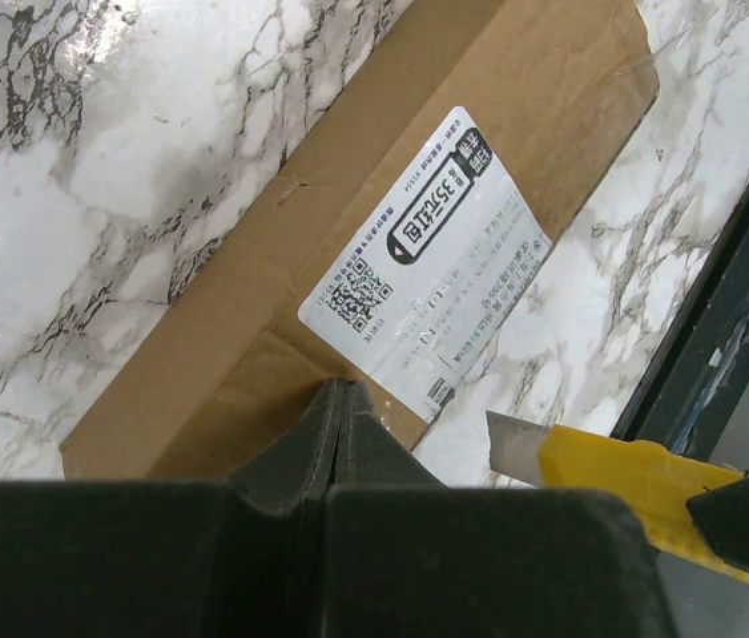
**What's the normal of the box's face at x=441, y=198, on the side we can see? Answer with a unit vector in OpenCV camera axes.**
[0.52, 0.23, -0.83]

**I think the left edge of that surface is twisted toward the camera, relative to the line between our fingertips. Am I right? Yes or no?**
yes

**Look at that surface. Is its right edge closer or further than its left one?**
further

